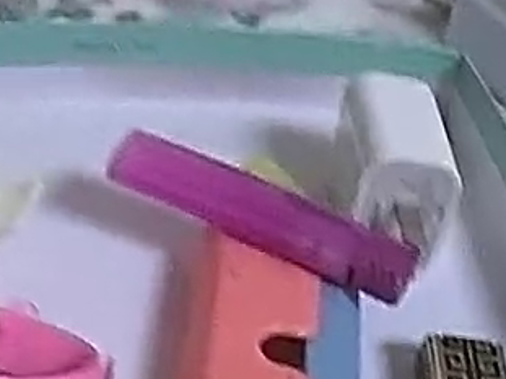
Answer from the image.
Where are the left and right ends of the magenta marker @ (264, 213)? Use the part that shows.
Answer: (112, 149) and (412, 286)
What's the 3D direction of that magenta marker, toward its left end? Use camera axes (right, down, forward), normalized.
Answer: (-0.90, -0.39, 0.21)
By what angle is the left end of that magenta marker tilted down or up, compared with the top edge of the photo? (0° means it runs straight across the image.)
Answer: 25 degrees up
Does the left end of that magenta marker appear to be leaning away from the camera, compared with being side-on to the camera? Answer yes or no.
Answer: Yes
